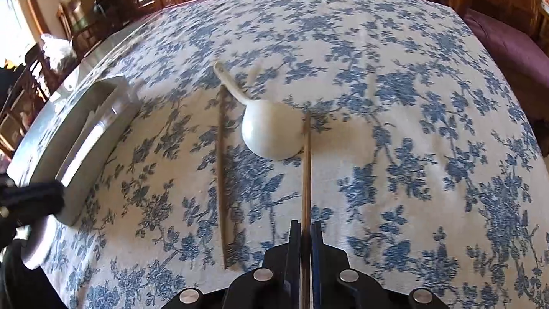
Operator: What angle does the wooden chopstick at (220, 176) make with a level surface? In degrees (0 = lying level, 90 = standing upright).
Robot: 0°
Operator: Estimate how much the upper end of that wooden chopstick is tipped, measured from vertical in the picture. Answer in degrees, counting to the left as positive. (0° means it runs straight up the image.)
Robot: 1
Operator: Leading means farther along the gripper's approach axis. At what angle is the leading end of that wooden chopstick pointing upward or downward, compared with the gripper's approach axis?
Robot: 41° upward
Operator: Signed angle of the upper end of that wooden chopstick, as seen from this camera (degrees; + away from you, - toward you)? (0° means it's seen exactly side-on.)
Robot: 41
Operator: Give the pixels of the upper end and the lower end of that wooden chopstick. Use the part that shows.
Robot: (223, 84) and (226, 268)
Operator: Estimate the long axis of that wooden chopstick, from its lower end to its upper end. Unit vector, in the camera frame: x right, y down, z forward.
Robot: (-0.14, -0.77, 0.62)
